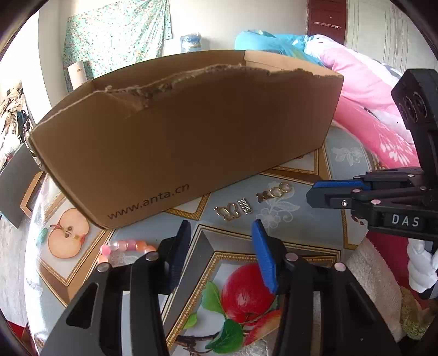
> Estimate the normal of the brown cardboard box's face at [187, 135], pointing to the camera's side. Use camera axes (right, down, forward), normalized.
x=0.45, y=0.66, z=-0.59
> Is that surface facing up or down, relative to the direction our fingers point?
Down
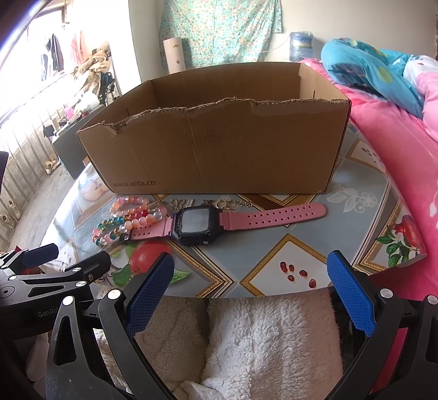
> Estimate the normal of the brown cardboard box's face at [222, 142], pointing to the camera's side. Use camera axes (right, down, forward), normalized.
x=-0.16, y=0.77, z=-0.61
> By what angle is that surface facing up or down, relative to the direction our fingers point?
37° down
